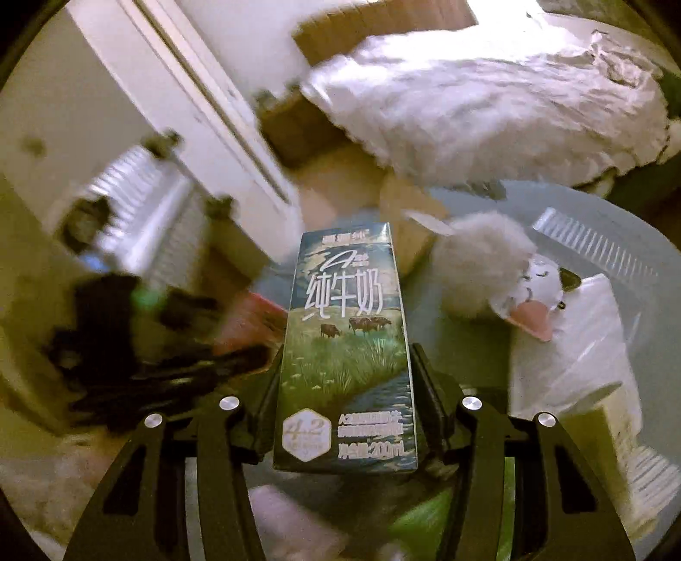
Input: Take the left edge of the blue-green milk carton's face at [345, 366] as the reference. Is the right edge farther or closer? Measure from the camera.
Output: Closer.
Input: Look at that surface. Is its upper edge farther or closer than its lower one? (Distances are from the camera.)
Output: Farther.
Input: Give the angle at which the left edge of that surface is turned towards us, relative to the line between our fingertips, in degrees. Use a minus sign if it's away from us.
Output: -8
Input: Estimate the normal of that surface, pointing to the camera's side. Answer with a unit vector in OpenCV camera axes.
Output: [-0.15, -0.67, -0.73]
